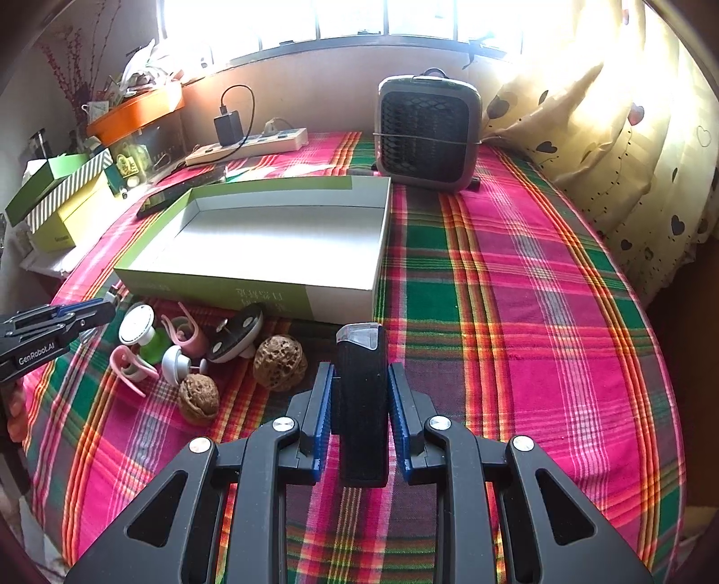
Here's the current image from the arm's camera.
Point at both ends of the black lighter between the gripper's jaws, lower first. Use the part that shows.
x=363, y=487 and x=357, y=323
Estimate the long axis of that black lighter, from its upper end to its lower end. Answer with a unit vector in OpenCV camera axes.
[0.04, 0.93, -0.36]
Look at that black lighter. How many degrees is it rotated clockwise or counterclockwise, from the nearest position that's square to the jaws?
3° counterclockwise
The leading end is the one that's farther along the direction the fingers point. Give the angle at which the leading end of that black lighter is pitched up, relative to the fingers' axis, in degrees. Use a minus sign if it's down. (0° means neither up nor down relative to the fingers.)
56
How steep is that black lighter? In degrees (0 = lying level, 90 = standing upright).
21°
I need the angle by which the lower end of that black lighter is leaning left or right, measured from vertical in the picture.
2° right
